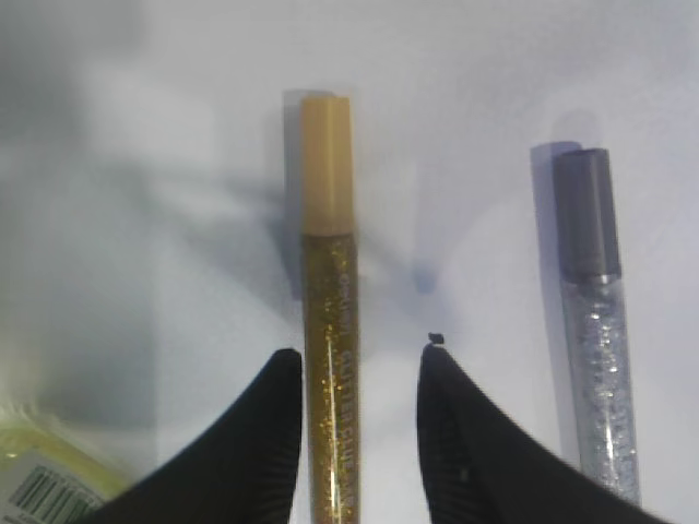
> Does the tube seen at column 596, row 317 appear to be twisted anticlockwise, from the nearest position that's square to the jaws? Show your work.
Ends: upper column 582, row 150; lower column 612, row 501
Axis, lower to upper (right, down, forward): (-0.19, -0.94, -0.27)
Fingers: (0.01, -0.39, 0.92)
Result: Yep.
